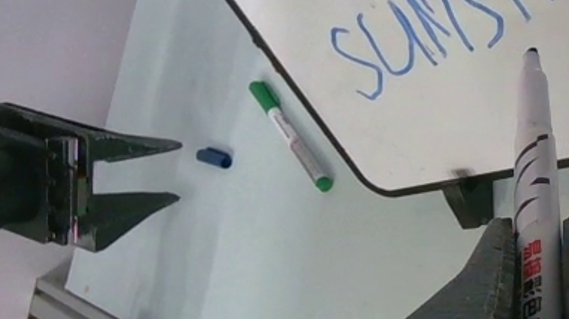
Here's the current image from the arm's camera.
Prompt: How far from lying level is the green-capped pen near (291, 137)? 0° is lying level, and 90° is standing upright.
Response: 0 degrees

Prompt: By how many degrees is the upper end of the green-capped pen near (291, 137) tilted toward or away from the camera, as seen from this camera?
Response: away from the camera by 48 degrees

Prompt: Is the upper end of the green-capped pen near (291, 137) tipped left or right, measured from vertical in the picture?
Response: left

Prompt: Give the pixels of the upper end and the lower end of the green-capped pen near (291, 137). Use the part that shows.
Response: (254, 81) and (328, 190)

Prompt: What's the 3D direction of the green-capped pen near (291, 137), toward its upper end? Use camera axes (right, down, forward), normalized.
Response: x=-0.36, y=-0.59, z=0.72

